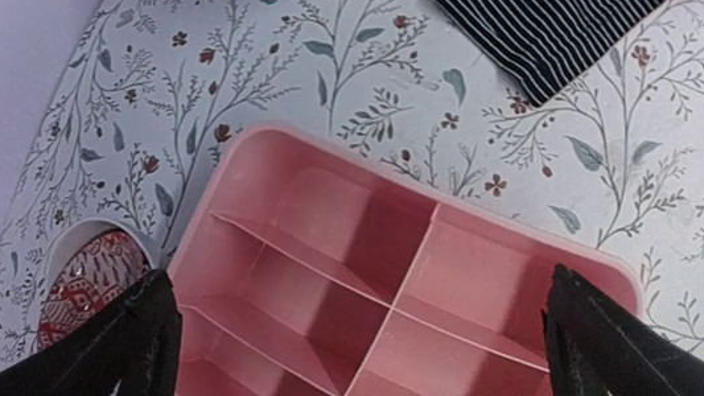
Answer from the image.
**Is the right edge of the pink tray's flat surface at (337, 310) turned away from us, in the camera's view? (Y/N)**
N

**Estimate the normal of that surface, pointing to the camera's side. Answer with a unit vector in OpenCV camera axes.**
[-0.24, -0.08, -0.97]

